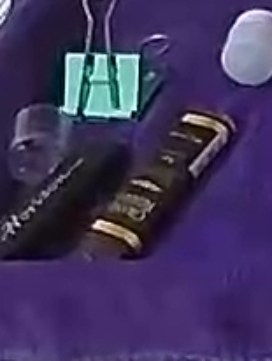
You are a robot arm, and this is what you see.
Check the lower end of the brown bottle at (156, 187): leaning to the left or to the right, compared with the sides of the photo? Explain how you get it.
Ends: lower (92, 266); upper (222, 110)
Result: To the left
